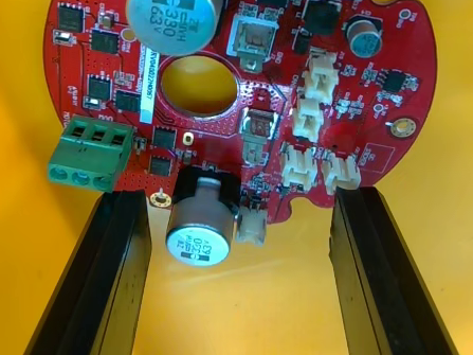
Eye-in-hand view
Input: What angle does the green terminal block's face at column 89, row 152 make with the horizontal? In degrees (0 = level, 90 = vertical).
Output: 78°
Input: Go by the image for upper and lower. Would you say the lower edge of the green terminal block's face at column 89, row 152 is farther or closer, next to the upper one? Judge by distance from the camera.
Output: closer
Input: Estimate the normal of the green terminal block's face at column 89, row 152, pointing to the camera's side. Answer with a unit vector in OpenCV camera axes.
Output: (0.23, -0.54, -0.81)
